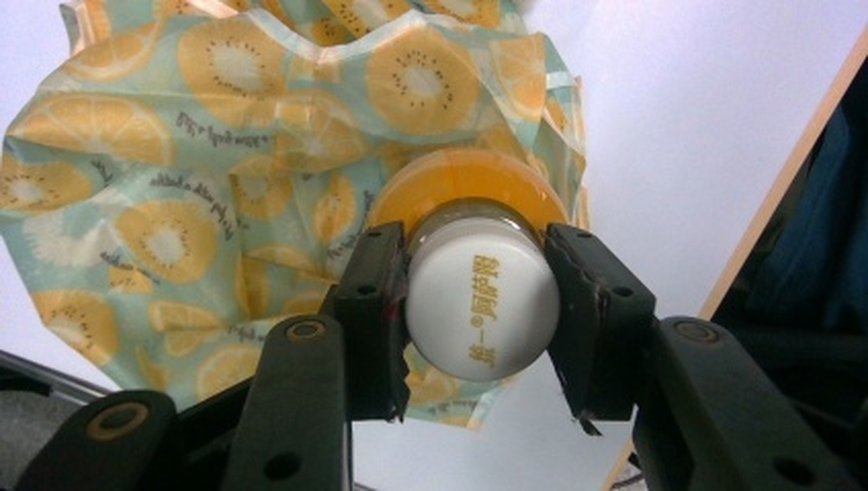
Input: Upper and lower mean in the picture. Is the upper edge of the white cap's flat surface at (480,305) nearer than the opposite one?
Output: yes
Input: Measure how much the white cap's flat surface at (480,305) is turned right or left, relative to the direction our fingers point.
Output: 0°
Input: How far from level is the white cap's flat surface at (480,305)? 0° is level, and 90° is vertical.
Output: 5°
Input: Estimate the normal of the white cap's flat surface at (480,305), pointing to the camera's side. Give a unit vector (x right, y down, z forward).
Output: [0.00, 0.19, -0.98]
